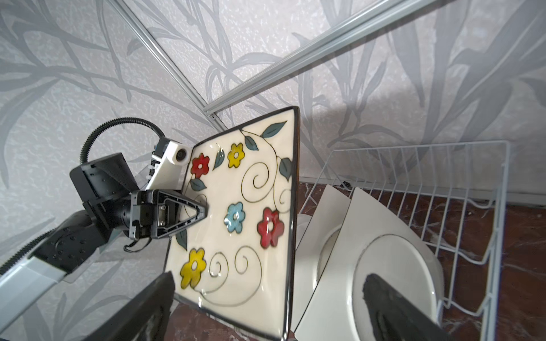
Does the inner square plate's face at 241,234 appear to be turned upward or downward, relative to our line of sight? up
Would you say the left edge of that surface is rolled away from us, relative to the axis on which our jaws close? yep
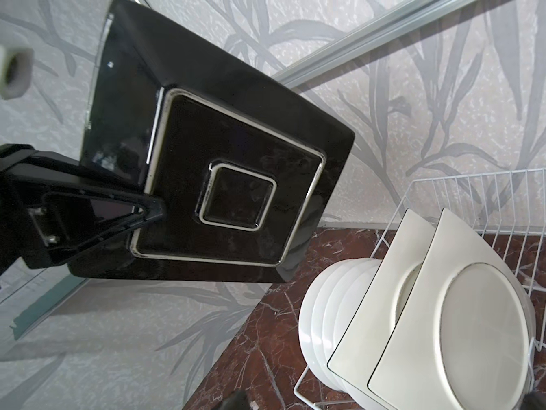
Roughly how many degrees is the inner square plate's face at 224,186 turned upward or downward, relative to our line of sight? 25 degrees down
